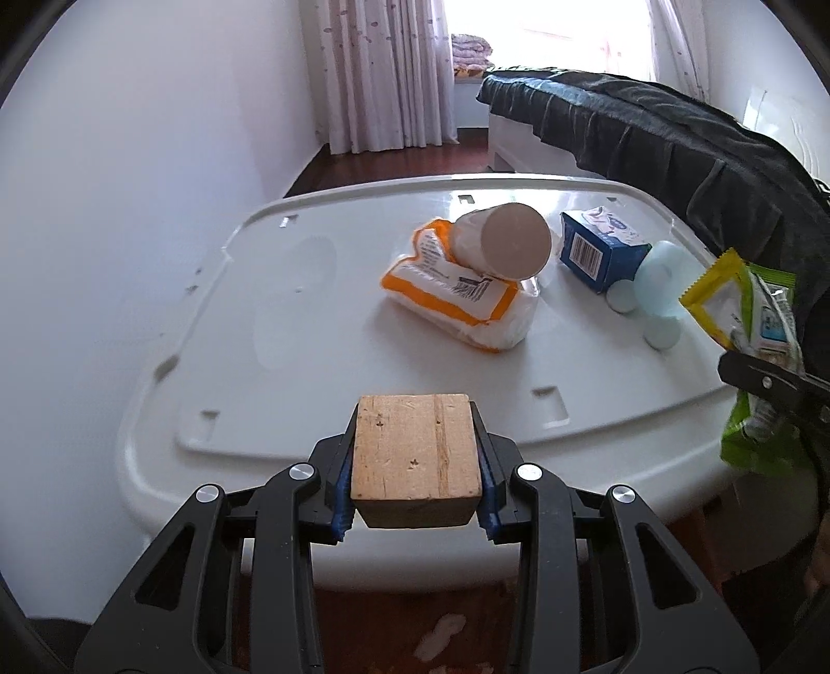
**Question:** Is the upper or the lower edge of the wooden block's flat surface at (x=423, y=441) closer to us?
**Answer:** lower

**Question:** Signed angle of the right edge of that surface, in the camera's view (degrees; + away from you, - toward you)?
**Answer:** 0

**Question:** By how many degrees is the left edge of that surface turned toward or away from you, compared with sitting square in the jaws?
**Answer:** away by 2 deg

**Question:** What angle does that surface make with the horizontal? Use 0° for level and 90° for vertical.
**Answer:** 7 deg

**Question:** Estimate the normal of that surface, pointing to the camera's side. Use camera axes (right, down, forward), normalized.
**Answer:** [-0.02, -0.75, -0.67]

